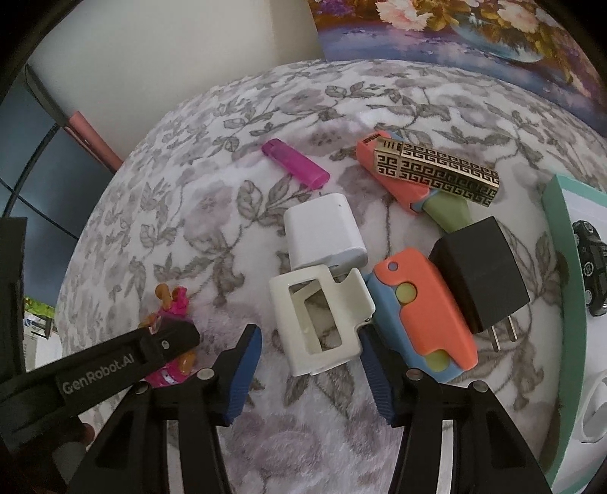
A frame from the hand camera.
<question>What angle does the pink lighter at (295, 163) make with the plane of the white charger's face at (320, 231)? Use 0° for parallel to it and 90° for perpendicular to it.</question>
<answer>4 degrees</answer>
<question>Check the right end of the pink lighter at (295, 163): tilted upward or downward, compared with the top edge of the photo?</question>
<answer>down</answer>
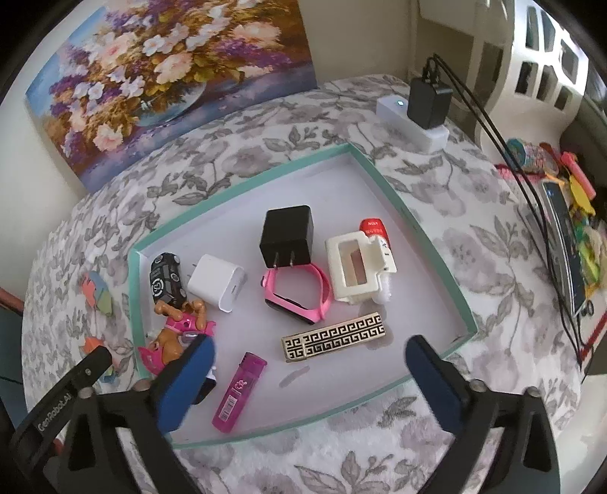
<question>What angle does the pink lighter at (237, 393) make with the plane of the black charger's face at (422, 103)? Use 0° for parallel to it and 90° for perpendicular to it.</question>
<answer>57 degrees</answer>
